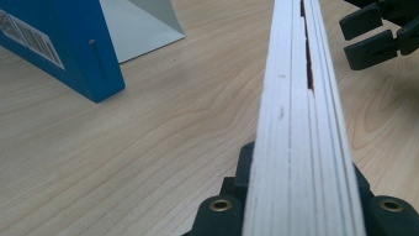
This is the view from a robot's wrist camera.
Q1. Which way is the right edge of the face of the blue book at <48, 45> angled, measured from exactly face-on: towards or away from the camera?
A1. towards the camera

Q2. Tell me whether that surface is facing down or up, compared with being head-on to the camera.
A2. down

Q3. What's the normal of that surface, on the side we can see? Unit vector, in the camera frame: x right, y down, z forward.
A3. [-0.60, 0.58, -0.55]

